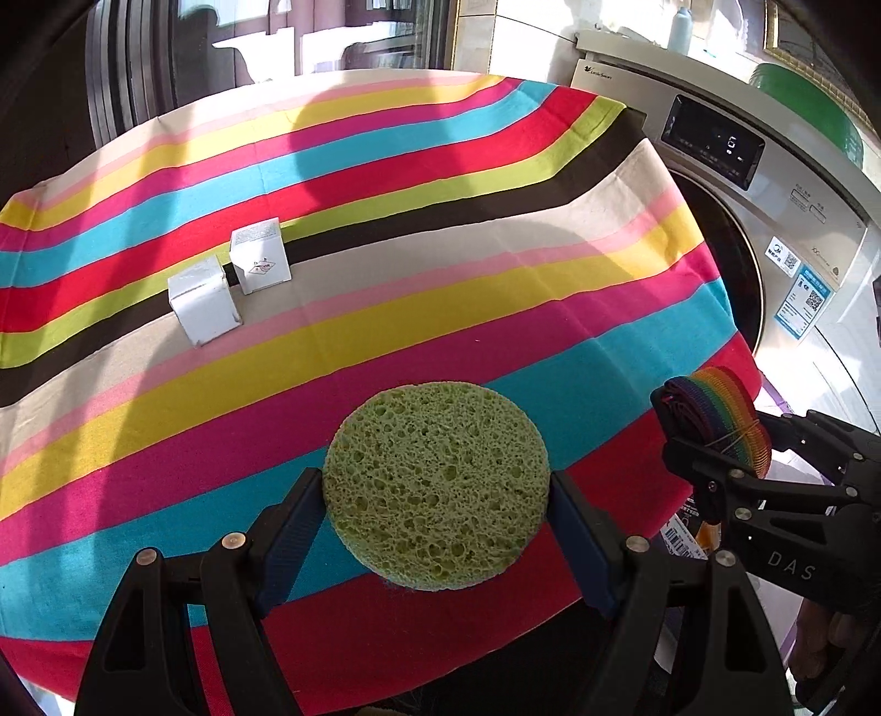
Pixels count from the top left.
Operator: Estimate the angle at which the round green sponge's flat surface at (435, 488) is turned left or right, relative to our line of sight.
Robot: 0 degrees
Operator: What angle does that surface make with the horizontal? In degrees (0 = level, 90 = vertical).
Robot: 5 degrees
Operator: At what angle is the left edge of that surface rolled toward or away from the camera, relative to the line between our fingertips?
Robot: Away by 1 degree
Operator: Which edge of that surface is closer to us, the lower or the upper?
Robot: Lower
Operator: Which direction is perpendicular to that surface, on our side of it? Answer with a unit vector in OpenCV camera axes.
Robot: (0.02, -0.61, -0.79)
